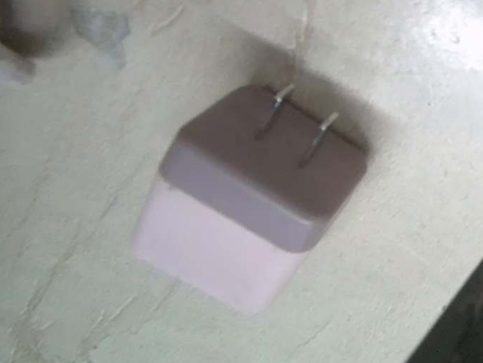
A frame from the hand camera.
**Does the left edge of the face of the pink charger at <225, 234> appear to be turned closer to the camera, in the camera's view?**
No

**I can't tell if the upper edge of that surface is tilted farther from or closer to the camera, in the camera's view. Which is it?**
Closer to the camera

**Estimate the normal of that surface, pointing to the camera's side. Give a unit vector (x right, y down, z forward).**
(-0.55, 0.59, -0.59)

